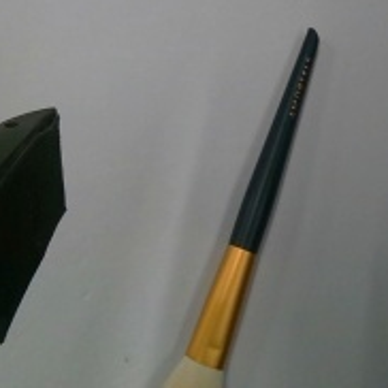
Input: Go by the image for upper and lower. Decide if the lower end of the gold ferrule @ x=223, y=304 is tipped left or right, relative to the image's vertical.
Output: left
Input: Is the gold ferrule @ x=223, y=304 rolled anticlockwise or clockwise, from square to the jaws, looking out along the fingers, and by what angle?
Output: clockwise by 23 deg
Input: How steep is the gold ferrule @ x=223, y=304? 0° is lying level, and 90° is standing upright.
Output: 4 deg
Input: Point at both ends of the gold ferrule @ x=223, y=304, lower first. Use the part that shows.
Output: x=203, y=363 and x=243, y=249
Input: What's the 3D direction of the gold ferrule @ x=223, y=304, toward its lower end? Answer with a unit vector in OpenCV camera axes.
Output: [-0.35, 0.94, -0.03]
